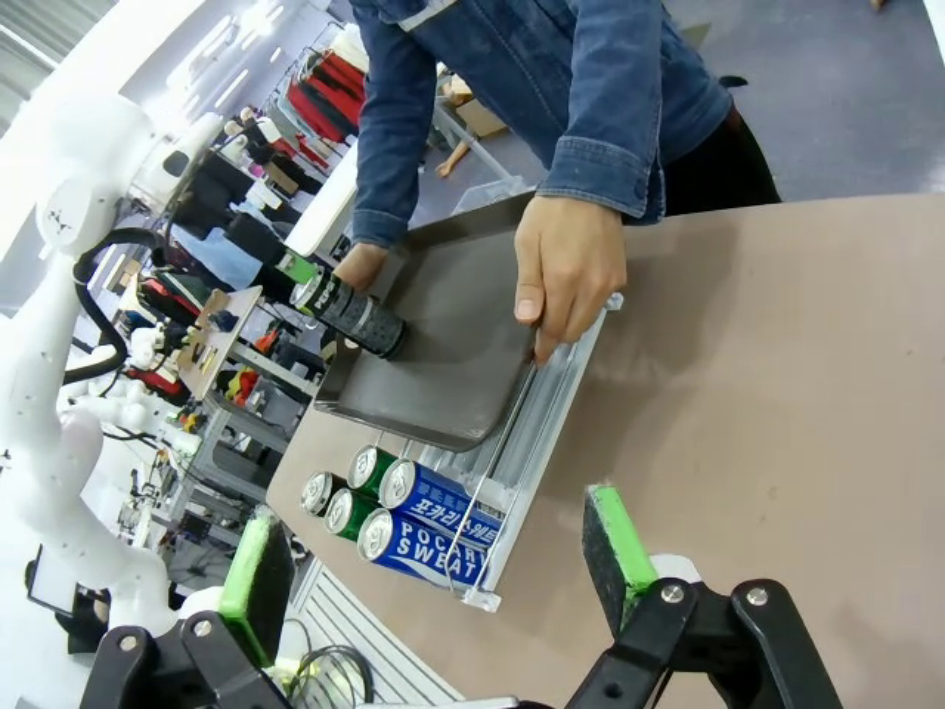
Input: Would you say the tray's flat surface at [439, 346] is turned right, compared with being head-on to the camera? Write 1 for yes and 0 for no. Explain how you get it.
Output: Normal (right, down, forward): [-0.69, -0.49, -0.54]
Result: 0
